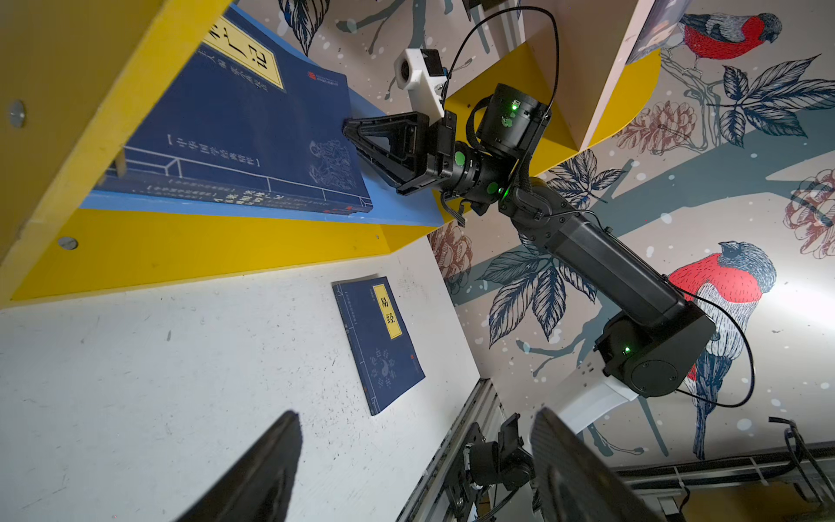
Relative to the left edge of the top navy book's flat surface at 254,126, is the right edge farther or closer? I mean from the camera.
Farther
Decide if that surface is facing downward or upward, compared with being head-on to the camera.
Up
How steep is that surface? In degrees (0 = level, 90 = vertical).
7 degrees
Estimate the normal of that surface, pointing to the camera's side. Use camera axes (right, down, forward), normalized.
(0.86, -0.27, -0.44)
